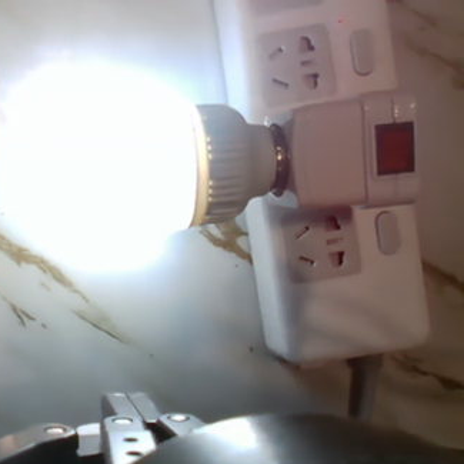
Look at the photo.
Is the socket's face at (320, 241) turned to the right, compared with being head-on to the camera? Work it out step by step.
Normal (right, down, forward): (0.28, 0.05, -0.96)
Result: yes
